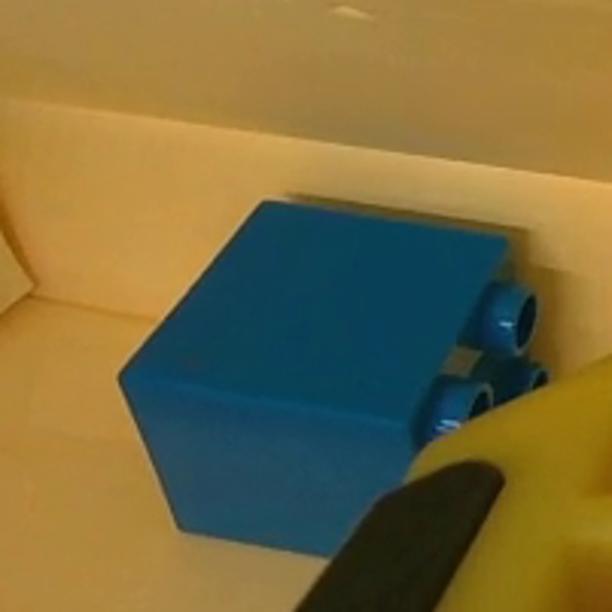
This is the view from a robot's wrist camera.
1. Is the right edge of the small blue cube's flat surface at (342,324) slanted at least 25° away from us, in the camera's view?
no
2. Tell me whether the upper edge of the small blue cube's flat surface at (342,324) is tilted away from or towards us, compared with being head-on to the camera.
away
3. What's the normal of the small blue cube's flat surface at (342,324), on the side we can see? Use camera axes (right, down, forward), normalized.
[-0.23, -0.56, -0.79]
